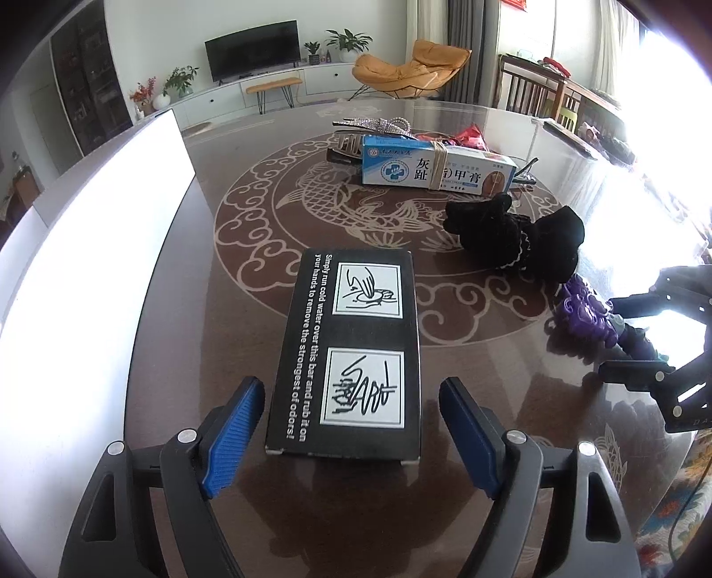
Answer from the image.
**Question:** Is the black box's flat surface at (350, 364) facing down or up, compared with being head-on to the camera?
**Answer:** up

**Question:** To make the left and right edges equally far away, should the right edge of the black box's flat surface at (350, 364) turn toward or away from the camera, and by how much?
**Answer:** turn it 3° away from the camera

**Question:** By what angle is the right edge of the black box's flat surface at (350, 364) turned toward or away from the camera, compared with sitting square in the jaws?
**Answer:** 4° toward the camera

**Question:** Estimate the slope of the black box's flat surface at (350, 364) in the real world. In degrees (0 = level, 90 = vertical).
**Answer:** 1°

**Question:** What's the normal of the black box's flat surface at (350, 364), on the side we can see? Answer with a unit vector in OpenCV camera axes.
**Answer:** [-0.03, -0.59, -0.80]

